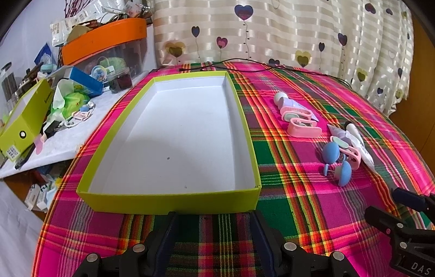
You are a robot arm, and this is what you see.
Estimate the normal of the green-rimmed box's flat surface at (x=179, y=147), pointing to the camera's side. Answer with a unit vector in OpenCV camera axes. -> (-0.03, -0.79, -0.61)
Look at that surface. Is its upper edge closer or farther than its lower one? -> Farther.
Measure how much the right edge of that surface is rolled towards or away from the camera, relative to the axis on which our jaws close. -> 3° towards.
